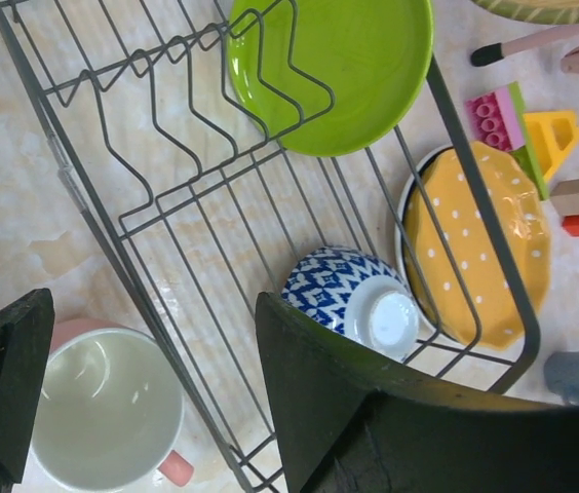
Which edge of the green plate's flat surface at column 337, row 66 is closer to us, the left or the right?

right

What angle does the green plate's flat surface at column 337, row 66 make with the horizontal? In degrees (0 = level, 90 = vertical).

73°

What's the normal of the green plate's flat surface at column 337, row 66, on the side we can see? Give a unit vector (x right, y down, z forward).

(-0.51, 0.32, -0.79)

